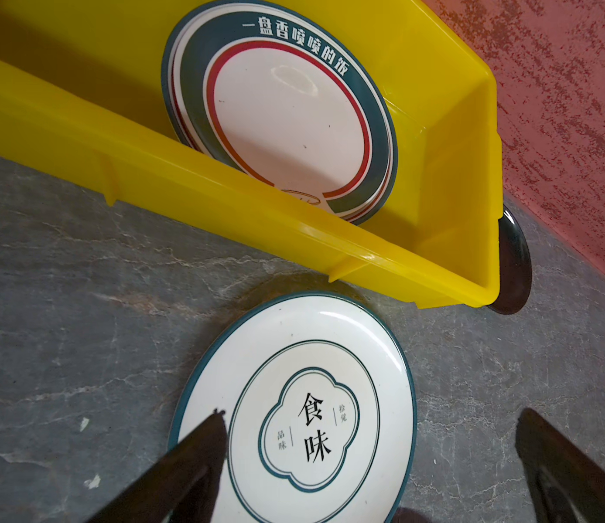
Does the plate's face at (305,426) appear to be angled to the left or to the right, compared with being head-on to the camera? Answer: Right.
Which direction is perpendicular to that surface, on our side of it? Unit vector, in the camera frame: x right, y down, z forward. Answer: [0.33, -0.24, -0.91]
